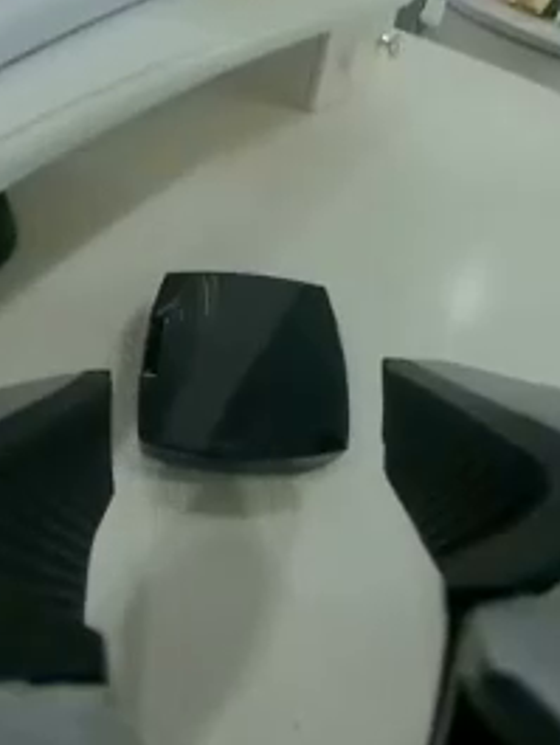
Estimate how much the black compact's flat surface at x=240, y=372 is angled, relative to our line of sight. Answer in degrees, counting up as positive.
23

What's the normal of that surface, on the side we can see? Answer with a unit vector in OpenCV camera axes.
[0.18, -0.40, -0.90]

